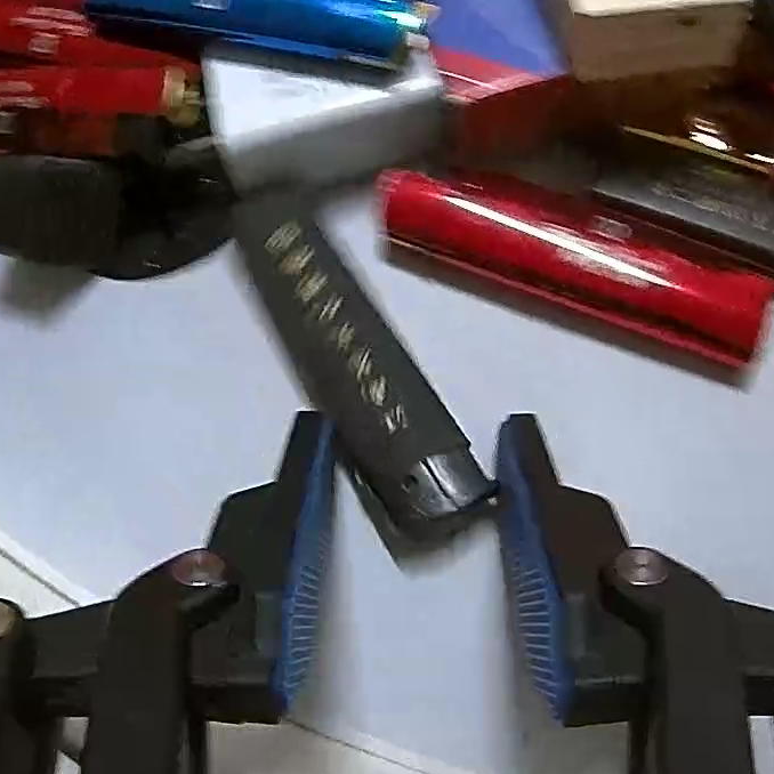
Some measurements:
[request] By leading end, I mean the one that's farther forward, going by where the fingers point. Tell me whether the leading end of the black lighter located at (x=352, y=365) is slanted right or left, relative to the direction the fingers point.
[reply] Left.
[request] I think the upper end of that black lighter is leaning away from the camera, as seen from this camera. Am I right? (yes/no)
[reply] Yes.
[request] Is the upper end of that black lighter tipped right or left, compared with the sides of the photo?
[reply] Left.
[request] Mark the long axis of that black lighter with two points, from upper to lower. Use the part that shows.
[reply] (x=251, y=192) and (x=457, y=533)
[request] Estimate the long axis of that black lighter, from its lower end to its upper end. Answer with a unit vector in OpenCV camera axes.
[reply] [-0.49, -0.79, 0.36]
